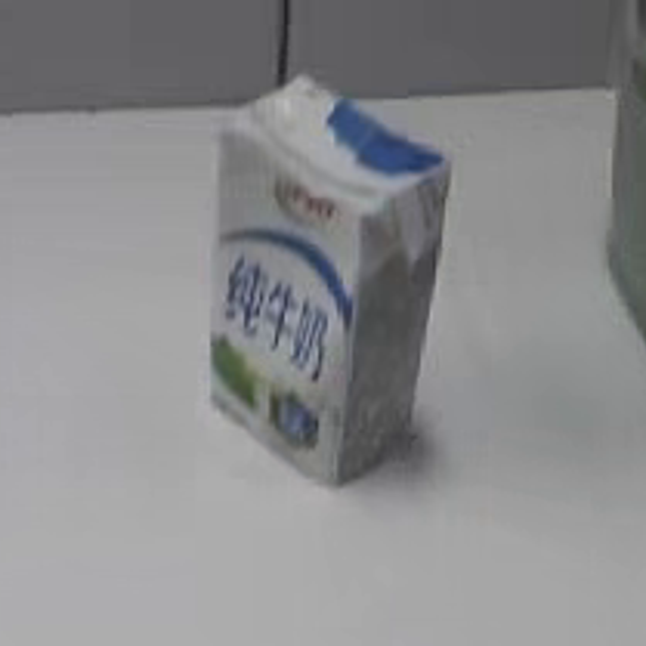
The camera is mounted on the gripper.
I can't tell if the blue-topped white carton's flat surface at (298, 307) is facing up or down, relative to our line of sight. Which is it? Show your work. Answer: Normal (right, down, forward): [-0.68, 0.34, -0.65]
Result: down
